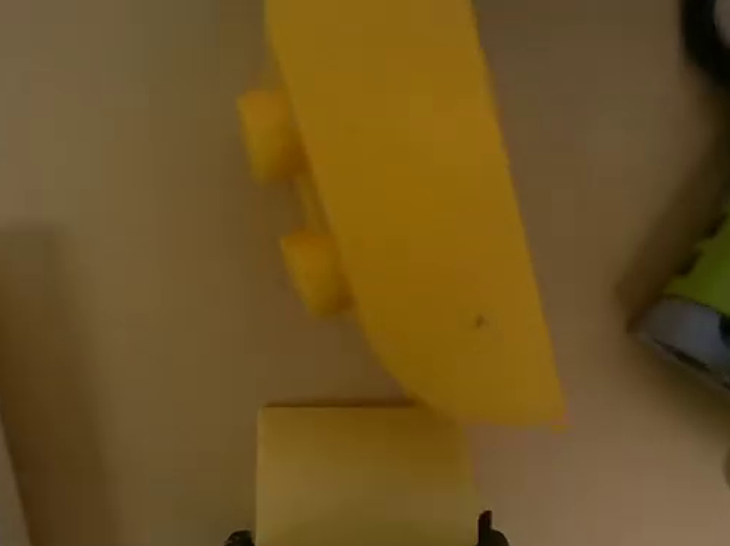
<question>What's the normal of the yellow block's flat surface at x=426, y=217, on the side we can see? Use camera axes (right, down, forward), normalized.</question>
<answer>[0.16, 0.13, -0.98]</answer>
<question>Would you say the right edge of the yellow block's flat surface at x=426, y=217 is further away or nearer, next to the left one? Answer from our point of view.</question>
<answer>further away</answer>
